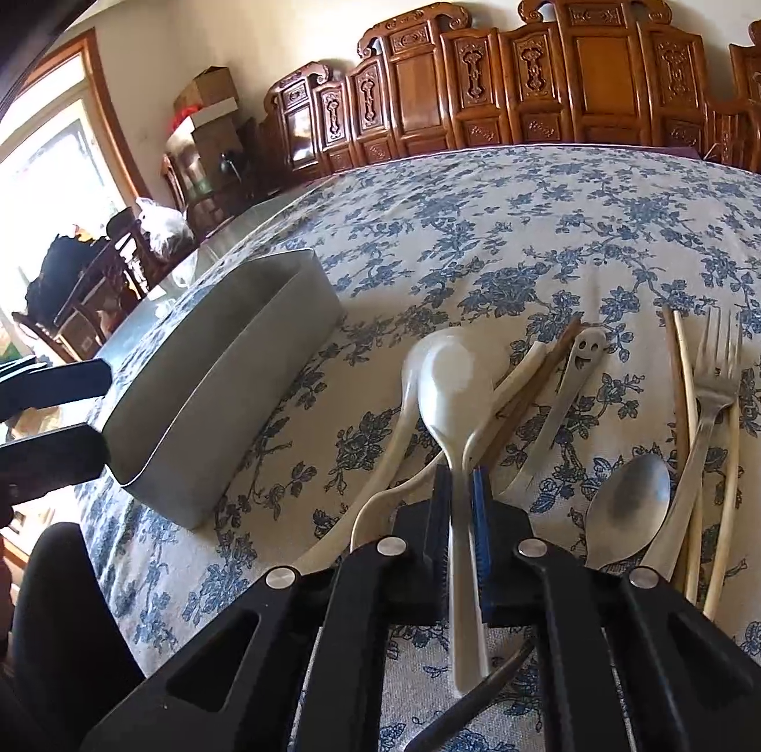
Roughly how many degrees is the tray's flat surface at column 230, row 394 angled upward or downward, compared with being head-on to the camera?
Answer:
11 degrees down
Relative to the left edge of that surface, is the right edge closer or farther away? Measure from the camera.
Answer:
farther away
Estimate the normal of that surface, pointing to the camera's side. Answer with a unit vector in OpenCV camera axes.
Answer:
(0.82, 0.13, -0.55)
